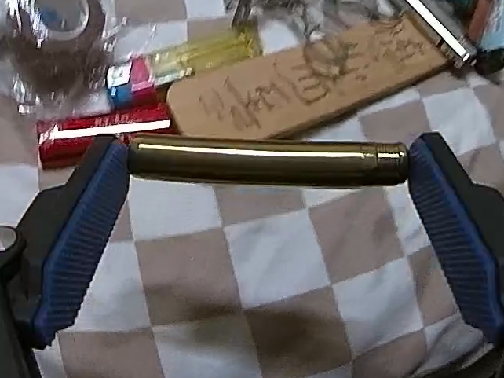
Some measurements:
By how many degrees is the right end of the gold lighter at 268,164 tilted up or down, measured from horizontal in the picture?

2 deg down.

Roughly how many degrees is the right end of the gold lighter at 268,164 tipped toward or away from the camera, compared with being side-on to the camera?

0 deg.

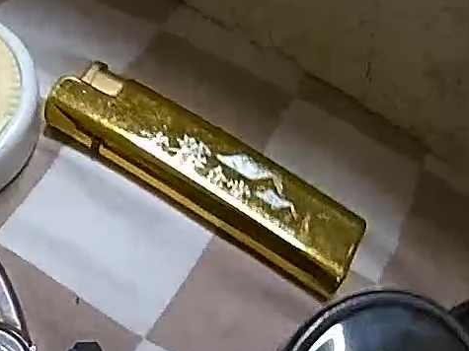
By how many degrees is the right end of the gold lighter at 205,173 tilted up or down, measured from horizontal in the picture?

33 deg down.

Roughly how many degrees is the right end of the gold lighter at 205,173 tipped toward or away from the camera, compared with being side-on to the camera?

4 deg toward.

